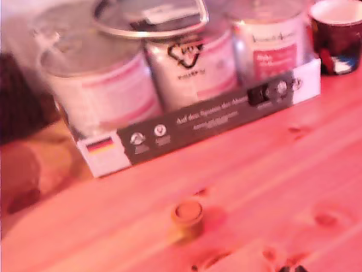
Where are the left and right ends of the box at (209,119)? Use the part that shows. (86,165) and (324,76)
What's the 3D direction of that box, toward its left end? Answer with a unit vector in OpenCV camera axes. x=-0.92, y=0.37, z=-0.14
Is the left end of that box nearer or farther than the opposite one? Nearer
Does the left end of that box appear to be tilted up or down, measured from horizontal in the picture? Down
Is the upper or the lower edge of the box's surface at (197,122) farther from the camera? The lower edge
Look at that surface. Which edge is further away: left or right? The right edge
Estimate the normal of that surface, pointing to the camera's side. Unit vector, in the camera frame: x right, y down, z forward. x=0.33, y=0.52, z=-0.79
